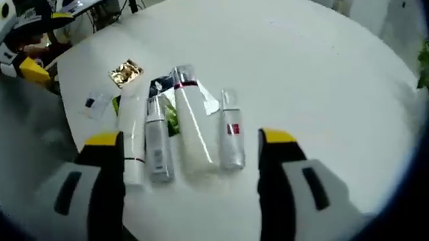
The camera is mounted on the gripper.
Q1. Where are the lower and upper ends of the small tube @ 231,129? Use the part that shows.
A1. 232,169 and 228,88

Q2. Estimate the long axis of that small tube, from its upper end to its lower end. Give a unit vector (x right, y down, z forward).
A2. (-0.01, 0.86, -0.51)

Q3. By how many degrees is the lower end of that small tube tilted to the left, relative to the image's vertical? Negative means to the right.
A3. -3

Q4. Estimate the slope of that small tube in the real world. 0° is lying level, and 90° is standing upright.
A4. 3°.

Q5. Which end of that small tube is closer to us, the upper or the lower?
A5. Lower.

